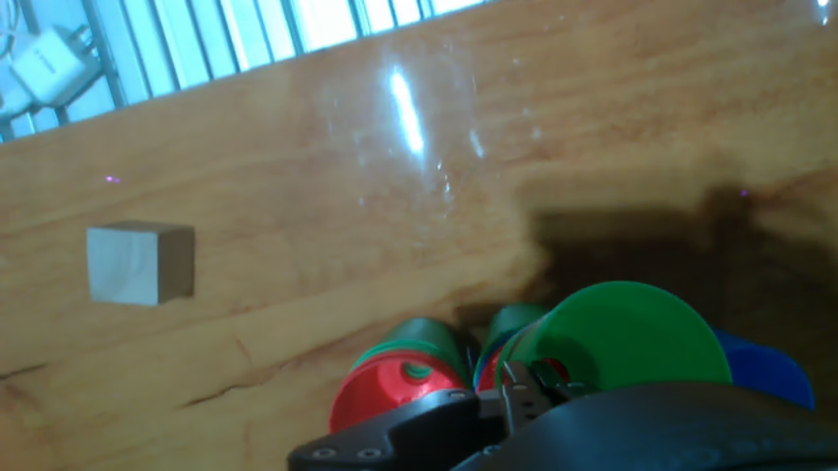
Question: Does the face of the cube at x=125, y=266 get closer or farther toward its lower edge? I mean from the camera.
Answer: farther

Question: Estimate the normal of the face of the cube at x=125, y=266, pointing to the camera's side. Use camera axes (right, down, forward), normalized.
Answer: [-0.06, 0.12, -0.99]

